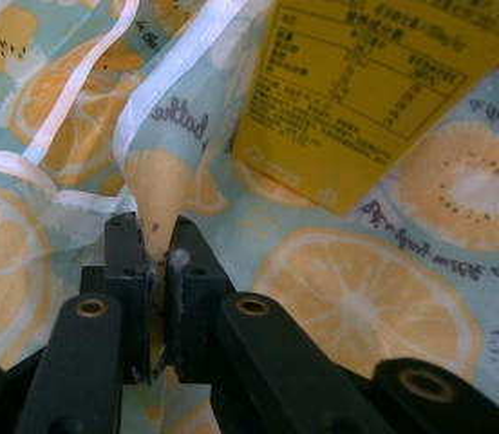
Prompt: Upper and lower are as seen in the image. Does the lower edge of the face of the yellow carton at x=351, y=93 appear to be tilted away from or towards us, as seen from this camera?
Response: away

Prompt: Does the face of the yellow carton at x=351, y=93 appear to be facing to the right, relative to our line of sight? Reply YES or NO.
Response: NO

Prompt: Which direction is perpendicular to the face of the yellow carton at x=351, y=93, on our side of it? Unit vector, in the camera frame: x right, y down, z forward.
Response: (-0.45, 0.74, -0.50)

